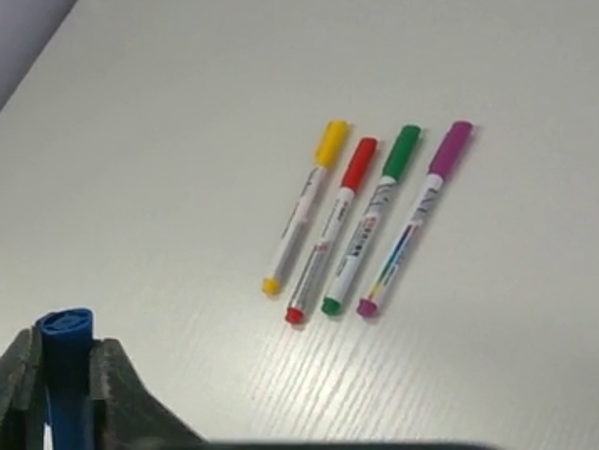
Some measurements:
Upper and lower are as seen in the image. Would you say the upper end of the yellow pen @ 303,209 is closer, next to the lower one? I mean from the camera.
nope
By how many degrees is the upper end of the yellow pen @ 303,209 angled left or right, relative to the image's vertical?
22° right
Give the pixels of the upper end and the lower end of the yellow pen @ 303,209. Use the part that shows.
340,120 and 268,295
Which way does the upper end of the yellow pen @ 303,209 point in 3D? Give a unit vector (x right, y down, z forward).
[0.33, -0.83, 0.44]
